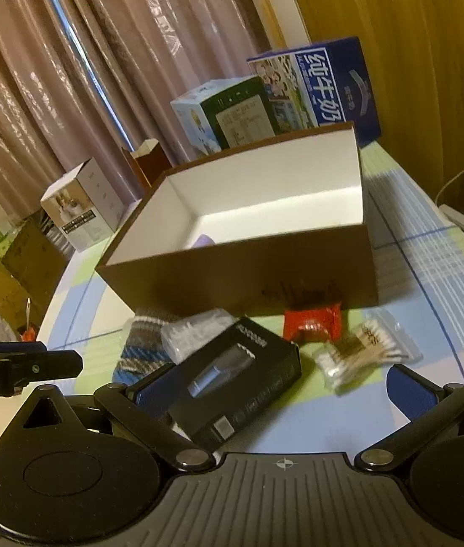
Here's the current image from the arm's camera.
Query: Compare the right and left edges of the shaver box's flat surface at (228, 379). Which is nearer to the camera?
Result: Right
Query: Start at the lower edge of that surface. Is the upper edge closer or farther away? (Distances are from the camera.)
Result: Farther away
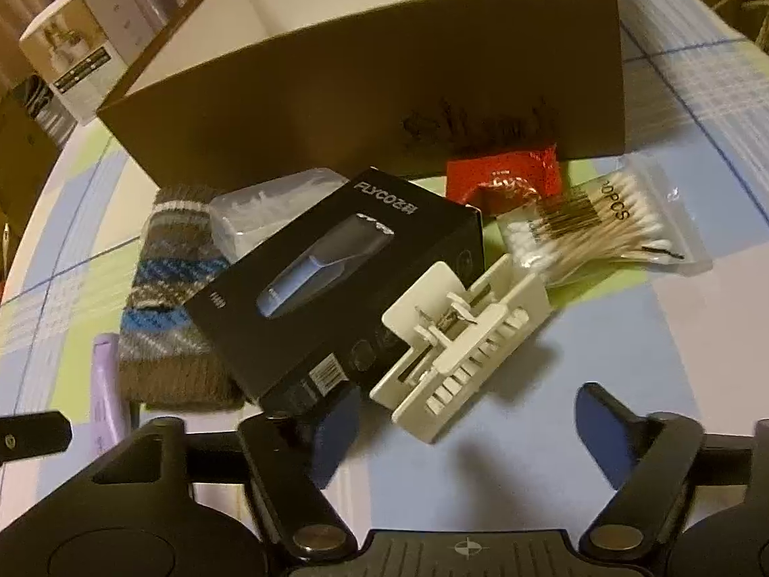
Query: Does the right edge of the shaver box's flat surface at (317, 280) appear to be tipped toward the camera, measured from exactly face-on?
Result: Yes
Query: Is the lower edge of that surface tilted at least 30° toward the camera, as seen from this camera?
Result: Yes
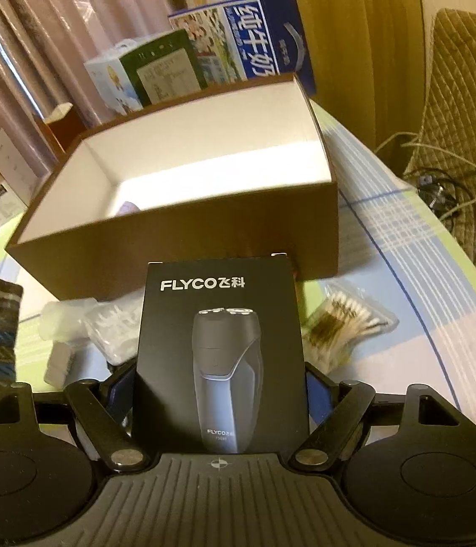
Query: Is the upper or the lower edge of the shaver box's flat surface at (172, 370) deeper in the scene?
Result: Upper
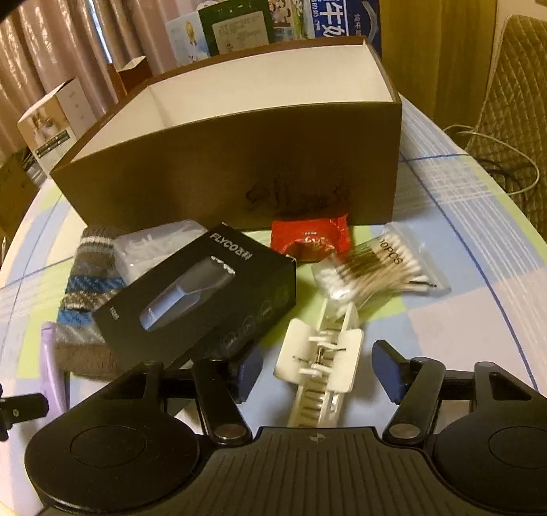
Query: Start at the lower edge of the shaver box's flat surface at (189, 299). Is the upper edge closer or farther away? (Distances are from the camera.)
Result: Farther away
